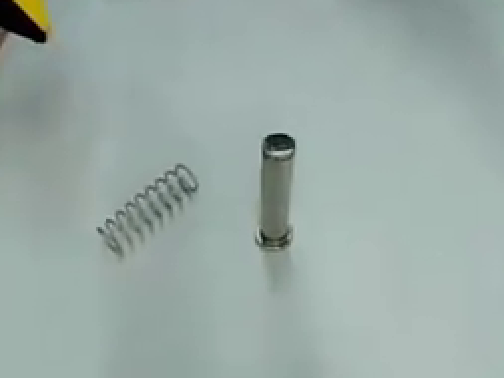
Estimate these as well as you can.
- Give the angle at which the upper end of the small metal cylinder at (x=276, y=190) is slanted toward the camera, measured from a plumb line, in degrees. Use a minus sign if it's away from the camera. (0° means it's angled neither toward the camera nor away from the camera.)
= 1
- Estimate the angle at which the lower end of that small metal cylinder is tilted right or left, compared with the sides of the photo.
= 3 degrees left
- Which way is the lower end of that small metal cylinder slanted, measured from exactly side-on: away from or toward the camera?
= away from the camera
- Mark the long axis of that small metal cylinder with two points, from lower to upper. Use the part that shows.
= (x=273, y=248) and (x=279, y=134)
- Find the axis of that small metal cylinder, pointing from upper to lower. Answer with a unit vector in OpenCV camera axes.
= [0.02, 0.65, 0.76]
